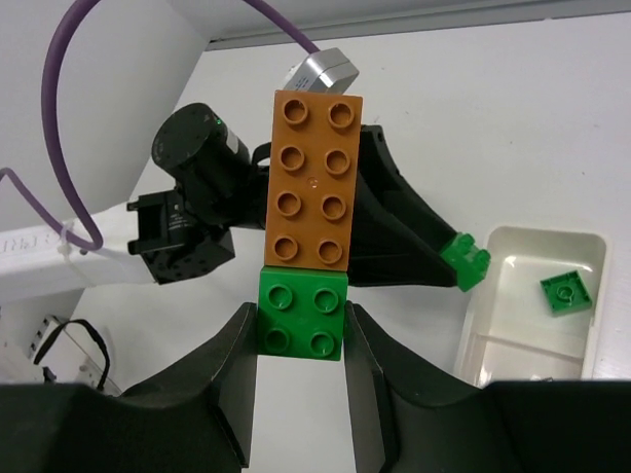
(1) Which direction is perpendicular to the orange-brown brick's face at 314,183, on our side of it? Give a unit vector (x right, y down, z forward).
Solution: [0.04, 0.10, -0.99]
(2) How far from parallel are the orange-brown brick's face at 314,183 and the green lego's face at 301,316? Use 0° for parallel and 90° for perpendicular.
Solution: 3°
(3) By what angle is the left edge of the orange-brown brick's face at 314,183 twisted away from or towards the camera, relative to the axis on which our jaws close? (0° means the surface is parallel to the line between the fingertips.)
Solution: 1° towards
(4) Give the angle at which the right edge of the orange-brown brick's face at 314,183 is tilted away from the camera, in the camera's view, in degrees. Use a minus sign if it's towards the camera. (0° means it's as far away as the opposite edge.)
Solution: 2
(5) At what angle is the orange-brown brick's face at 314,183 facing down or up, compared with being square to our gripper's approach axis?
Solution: 41° up
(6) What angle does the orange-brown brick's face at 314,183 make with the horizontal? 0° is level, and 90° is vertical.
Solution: 45°
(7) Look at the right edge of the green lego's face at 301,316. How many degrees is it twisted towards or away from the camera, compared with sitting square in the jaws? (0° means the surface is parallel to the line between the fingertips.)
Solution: 1° away
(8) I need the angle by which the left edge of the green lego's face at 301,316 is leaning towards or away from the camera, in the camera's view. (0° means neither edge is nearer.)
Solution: 0°
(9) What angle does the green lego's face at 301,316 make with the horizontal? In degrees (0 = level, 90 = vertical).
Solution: 43°
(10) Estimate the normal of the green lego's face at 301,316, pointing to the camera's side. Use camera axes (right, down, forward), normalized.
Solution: [0.04, 0.05, -1.00]
